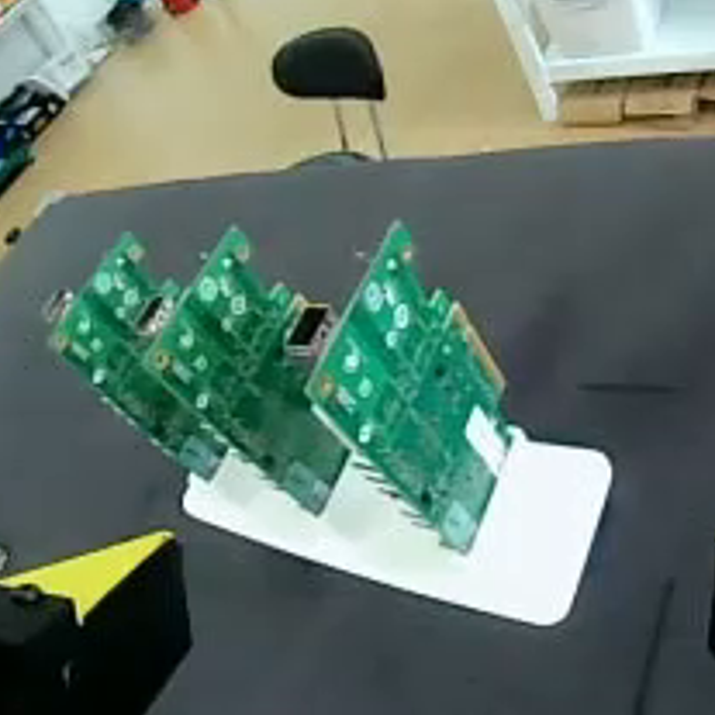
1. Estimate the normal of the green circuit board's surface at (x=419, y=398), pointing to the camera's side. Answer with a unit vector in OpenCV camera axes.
(0.78, 0.09, -0.62)
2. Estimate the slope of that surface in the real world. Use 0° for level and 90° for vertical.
89 degrees
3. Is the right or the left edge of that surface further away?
the right edge
